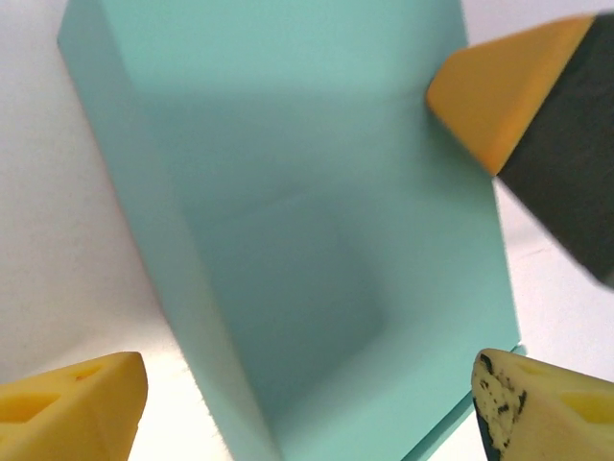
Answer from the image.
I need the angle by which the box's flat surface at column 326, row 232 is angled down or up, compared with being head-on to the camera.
0°
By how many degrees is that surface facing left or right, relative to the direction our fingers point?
right by 36°
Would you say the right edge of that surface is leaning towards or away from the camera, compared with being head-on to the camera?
away
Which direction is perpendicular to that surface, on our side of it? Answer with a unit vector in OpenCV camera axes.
x=0.54, y=0.00, z=-0.84
